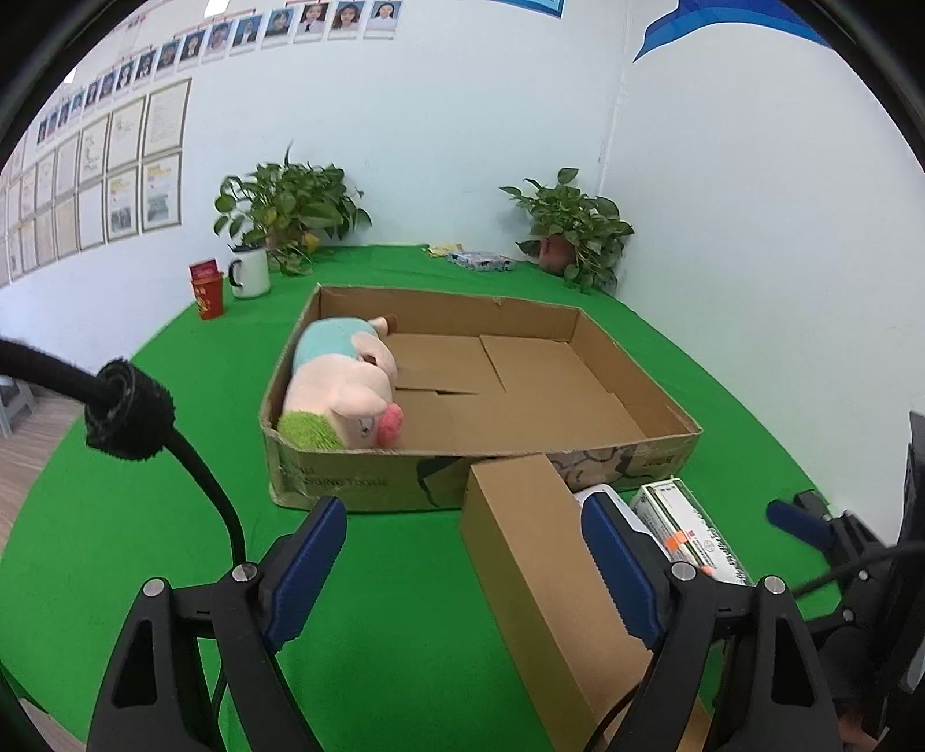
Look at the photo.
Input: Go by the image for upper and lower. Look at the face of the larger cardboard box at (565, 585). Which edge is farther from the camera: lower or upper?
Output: the upper edge
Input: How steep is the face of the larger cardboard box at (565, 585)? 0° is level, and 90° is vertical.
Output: 4°
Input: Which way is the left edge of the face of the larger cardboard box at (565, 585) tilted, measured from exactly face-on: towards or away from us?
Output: towards us
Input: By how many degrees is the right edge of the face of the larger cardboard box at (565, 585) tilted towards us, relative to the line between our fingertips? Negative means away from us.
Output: -4
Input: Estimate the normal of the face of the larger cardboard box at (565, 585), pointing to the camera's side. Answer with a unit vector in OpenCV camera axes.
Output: x=0.08, y=-0.86, z=-0.49
